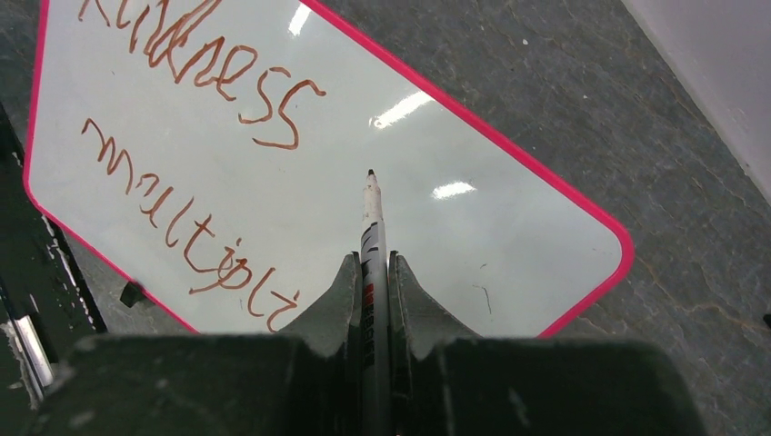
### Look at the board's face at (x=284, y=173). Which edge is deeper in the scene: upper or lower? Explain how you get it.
Normal (right, down, forward): x=-0.31, y=0.34, z=-0.89
Result: Lower

